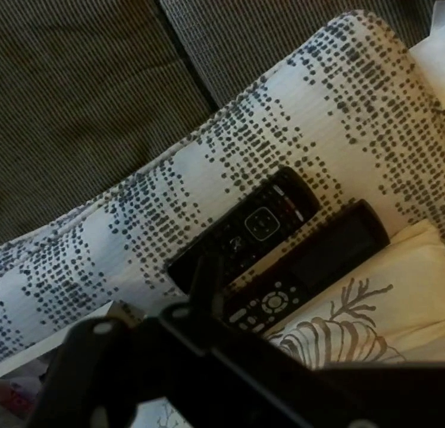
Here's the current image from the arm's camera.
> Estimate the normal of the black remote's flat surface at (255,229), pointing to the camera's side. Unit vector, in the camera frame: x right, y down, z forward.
(-0.08, 0.27, -0.96)
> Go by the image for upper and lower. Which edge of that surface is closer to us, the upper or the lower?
the upper edge
